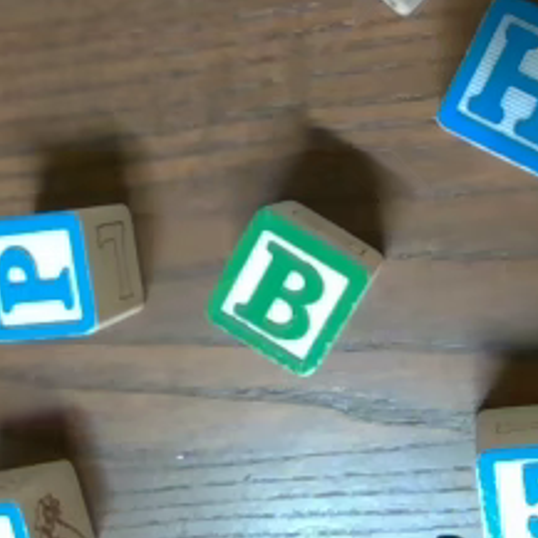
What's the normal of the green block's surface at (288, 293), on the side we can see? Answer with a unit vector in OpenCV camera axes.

[-0.24, 0.14, -0.96]

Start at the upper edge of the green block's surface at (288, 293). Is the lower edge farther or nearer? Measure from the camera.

farther

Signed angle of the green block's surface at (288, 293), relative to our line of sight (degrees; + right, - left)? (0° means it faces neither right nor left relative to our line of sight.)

-13

